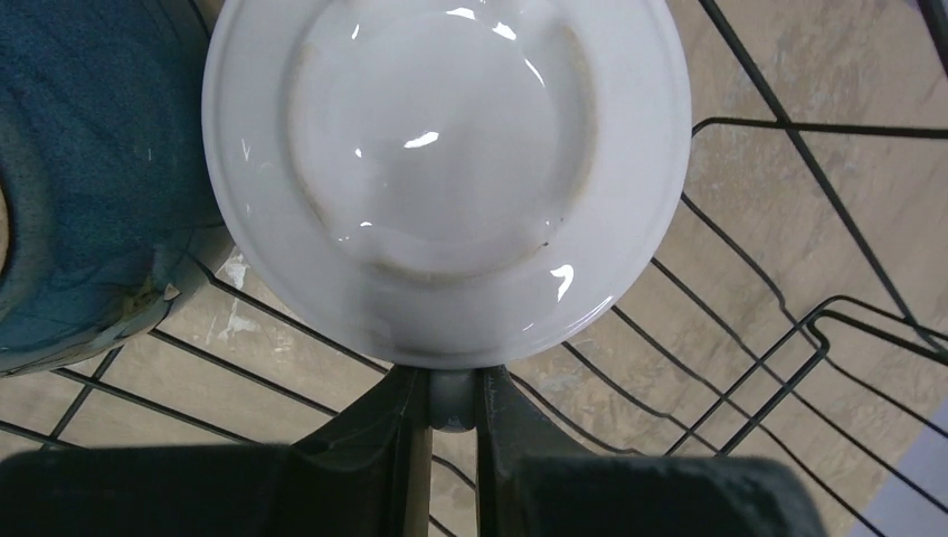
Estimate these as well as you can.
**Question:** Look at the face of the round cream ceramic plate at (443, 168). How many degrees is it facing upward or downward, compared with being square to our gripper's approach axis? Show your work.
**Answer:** Normal (right, down, forward): (0.09, 0.20, -0.98)
Fingers: (0.01, -0.74, 0.67)
Result: 36° up

